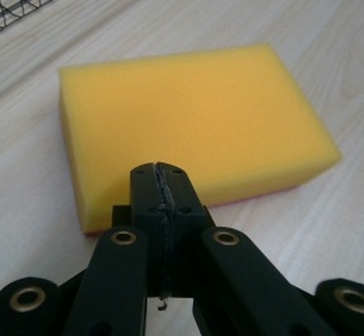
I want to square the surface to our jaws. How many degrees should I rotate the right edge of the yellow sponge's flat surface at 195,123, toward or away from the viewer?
Turn it toward the viewer by 4°
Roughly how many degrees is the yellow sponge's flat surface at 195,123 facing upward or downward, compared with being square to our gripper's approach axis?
Upward by 41°
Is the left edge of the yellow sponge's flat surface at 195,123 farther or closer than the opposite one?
Closer
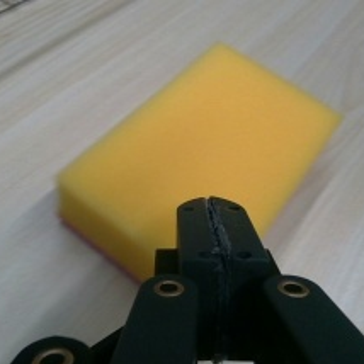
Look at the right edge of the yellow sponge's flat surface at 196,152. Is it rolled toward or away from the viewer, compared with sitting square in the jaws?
Away from the viewer
